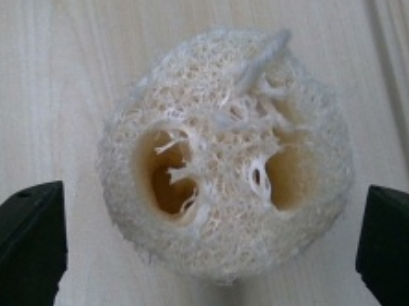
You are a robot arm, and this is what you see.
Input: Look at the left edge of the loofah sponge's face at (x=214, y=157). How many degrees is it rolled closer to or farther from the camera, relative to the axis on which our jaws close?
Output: farther from the camera by 4 deg
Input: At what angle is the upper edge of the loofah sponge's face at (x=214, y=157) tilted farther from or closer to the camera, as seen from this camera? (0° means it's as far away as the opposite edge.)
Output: 0 deg
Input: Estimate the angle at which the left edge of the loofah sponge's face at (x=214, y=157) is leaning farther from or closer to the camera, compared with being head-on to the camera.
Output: closer to the camera by 2 deg
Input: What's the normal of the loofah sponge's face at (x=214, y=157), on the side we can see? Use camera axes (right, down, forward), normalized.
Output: (0.01, -0.01, -1.00)
